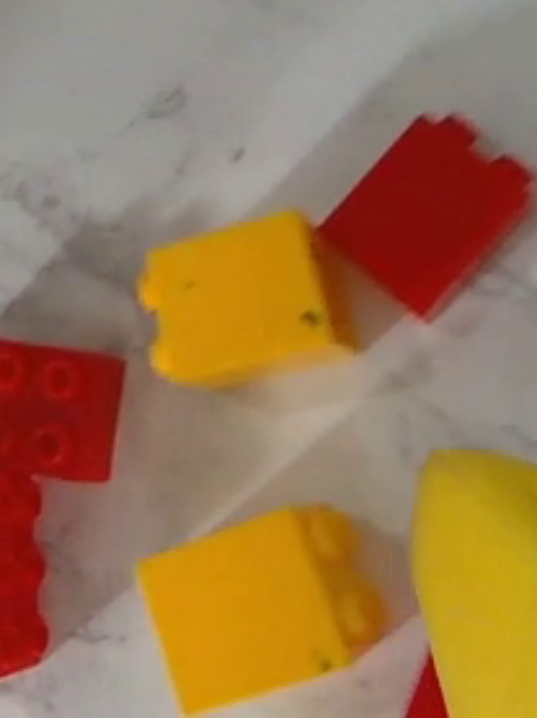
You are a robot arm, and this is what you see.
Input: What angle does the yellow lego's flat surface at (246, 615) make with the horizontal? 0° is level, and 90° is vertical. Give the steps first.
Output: Normal (right, down, forward): (-0.27, -0.09, -0.96)
Up: (-0.27, -0.08, -0.96)
Result: 1°
